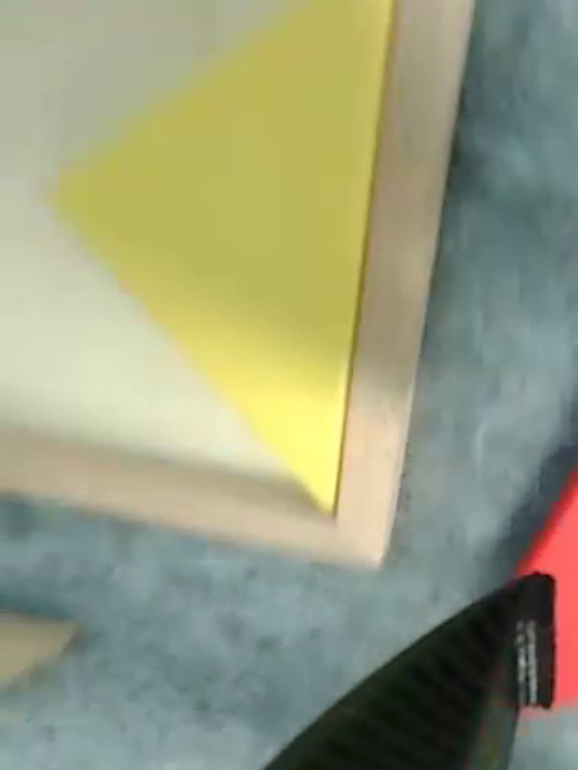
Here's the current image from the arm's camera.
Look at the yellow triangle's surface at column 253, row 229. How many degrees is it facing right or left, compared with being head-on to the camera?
21 deg left.

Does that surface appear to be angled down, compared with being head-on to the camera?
Yep.

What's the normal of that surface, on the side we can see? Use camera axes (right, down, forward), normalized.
[-0.32, 0.41, -0.86]

